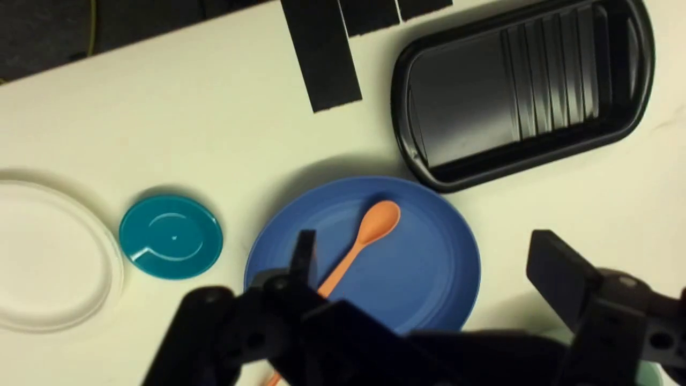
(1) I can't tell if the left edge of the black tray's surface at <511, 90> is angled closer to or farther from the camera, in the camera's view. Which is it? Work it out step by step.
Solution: Normal (right, down, forward): (0.11, 0.33, -0.94)
Result: closer
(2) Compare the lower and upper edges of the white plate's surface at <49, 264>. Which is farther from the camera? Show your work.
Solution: Normal (right, down, forward): (0.07, 0.29, -0.95)
Result: lower
